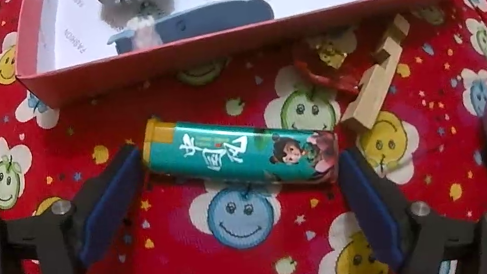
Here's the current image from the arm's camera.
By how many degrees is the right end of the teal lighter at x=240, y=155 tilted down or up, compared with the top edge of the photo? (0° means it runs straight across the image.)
Down by 3°
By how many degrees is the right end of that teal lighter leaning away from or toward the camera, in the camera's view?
0°
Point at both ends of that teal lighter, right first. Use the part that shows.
x=337, y=157 and x=143, y=146
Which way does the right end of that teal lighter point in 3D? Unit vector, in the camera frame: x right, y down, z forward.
[1.00, 0.06, 0.00]
